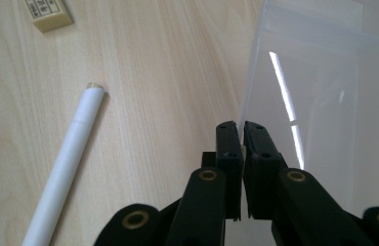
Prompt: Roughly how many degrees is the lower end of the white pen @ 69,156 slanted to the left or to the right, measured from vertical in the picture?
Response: 22 degrees left

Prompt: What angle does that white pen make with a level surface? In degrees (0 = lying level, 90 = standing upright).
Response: 1 degree

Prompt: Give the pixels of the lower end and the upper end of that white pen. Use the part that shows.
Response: 33,245 and 97,84

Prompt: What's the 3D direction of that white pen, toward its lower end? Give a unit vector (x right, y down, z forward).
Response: x=-0.25, y=0.94, z=-0.23

